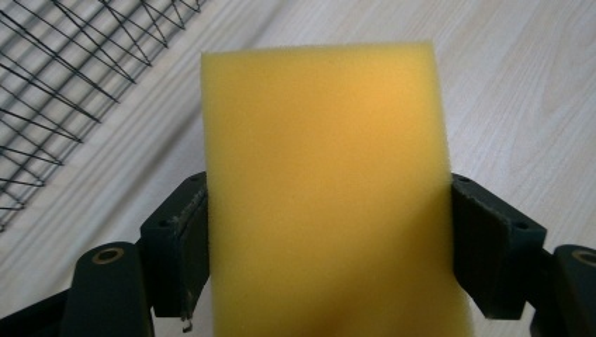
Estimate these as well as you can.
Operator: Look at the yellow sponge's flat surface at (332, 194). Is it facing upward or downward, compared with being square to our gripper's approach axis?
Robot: Upward
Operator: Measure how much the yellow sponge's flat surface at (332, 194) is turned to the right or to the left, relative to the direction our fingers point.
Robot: 2 degrees to the right
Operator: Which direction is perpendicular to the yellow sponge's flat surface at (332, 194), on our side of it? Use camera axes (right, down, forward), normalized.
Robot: (0.03, -0.04, -1.00)
